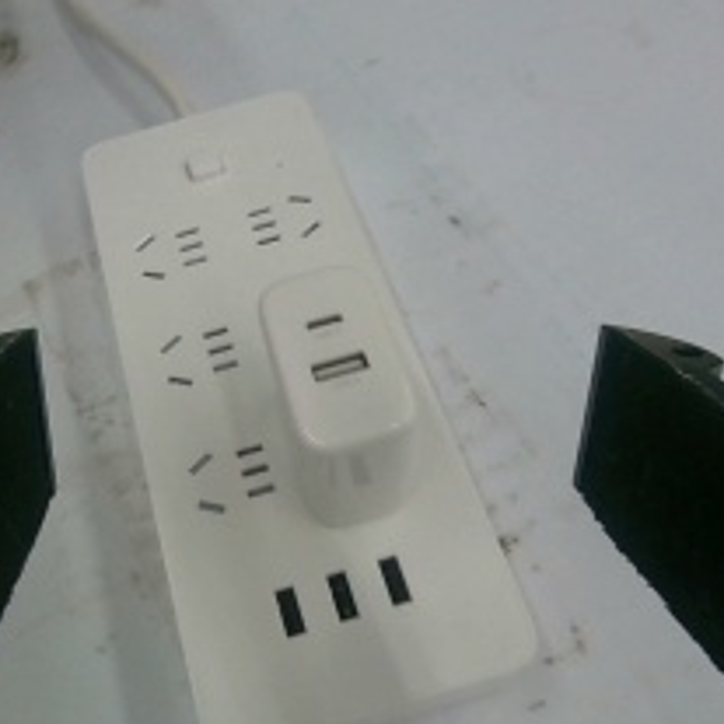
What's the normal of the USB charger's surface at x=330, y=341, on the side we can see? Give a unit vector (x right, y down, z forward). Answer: (-0.05, -0.50, -0.86)
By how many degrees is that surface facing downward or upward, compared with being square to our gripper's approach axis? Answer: 44° up
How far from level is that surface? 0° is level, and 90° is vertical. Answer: 3°
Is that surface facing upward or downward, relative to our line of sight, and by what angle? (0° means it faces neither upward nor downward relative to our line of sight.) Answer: 32° up
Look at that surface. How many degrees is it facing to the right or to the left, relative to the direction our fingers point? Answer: 14° left
